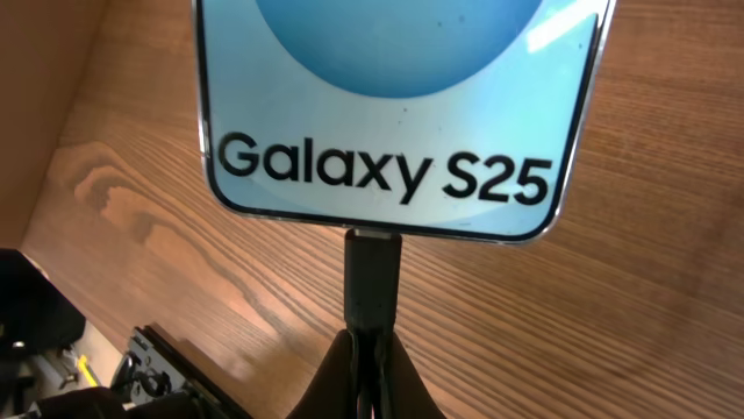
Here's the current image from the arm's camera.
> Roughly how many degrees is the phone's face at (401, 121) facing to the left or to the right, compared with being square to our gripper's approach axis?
Left by 5 deg
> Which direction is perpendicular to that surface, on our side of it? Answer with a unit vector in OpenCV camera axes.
[-0.08, 0.32, -0.94]
